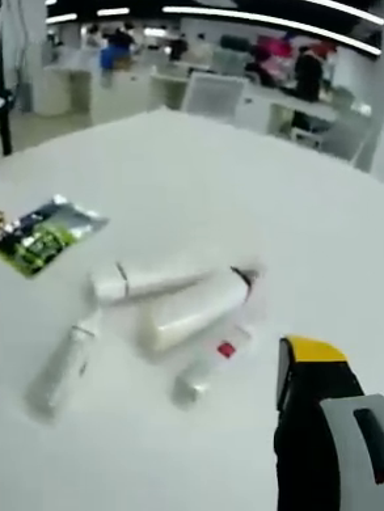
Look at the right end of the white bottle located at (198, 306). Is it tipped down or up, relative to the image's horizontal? Up.
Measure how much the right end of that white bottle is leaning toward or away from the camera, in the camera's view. Away from the camera by 32 degrees.
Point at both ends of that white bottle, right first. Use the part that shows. (254, 269) and (140, 339)
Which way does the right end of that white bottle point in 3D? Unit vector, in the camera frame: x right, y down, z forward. [0.74, -0.37, 0.56]
